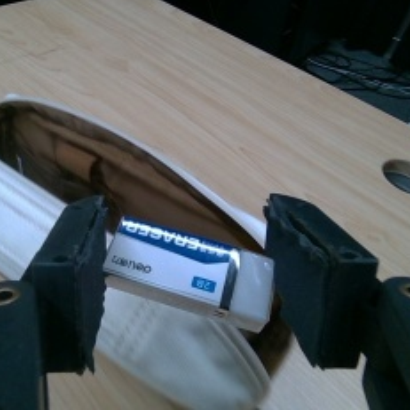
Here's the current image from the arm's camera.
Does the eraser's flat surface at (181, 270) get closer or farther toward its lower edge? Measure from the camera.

Closer

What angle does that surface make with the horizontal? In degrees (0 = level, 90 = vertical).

11°

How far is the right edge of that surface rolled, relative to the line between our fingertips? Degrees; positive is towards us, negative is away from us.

-1

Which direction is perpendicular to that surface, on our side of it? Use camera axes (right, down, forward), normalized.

x=0.12, y=-0.52, z=-0.85

